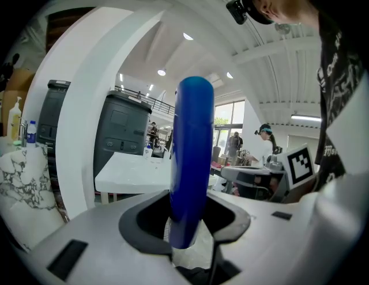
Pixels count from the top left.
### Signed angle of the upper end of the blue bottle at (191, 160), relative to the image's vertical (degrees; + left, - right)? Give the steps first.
Ends: upper (194, 76); lower (183, 249)
Result: -4

